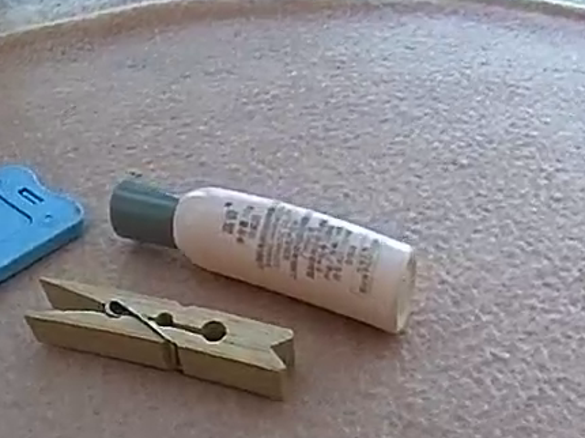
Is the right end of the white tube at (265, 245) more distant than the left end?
no
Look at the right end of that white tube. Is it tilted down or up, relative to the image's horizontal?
down
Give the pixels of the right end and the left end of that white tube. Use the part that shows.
(414, 299) and (111, 204)
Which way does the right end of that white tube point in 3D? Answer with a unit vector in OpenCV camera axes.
(0.92, 0.21, -0.34)
